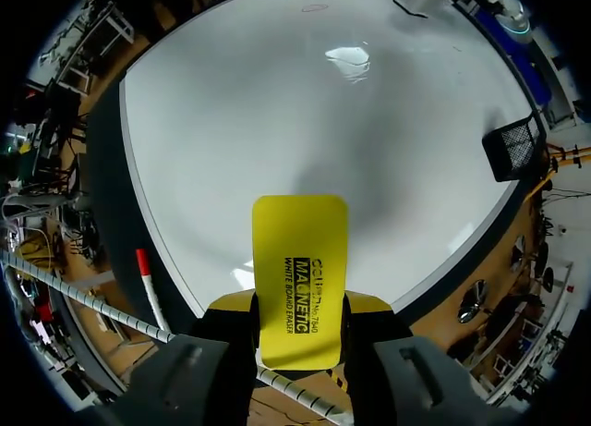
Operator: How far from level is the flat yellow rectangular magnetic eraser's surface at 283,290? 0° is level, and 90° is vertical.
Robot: 6°
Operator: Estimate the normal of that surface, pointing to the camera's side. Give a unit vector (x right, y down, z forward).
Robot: [0.00, -0.05, -1.00]
